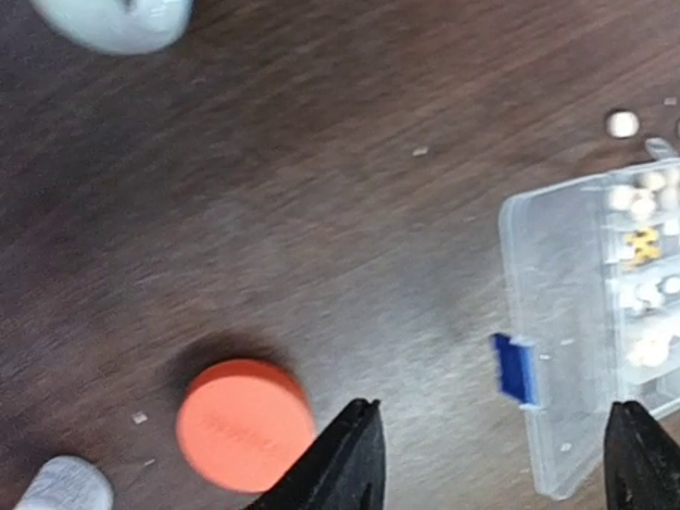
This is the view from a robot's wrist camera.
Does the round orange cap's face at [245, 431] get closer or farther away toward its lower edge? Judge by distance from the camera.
Farther away.
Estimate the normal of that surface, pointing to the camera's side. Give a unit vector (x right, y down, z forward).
(0.08, 0.15, -0.99)
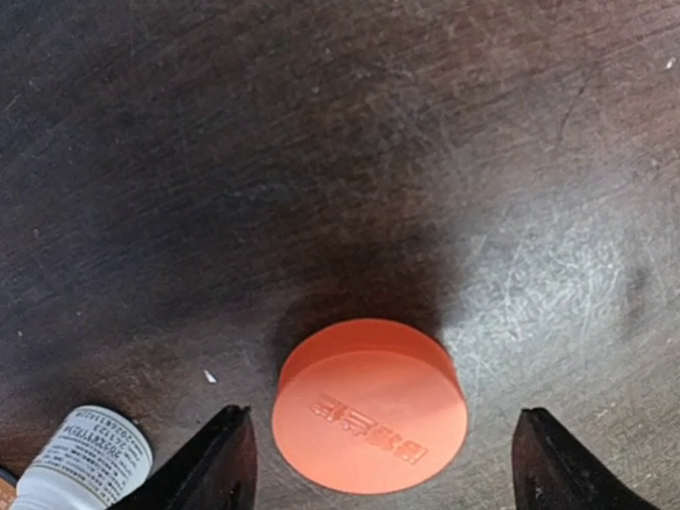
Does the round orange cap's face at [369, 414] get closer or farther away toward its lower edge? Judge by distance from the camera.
Farther away.
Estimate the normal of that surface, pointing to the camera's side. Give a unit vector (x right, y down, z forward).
(-0.04, 0.31, -0.95)
